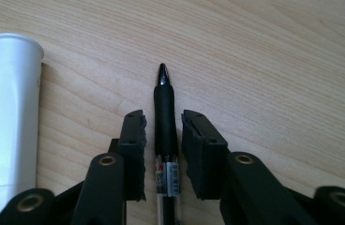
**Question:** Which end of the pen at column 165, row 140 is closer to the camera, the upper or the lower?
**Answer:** Lower

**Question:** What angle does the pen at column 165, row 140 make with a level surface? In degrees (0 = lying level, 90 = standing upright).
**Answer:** 0 deg

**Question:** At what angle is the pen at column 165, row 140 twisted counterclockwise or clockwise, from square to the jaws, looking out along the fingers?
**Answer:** 1 deg CCW

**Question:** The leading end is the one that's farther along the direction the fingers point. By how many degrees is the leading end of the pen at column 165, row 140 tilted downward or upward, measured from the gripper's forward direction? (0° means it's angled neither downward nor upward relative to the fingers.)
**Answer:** 52 deg up

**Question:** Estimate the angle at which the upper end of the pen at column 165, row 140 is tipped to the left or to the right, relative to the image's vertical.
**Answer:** 3 deg left

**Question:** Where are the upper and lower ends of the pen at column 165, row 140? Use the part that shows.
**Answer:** column 162, row 64 and column 169, row 224

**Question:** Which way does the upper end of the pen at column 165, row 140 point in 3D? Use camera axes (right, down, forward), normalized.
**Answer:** (-0.06, -0.94, 0.34)

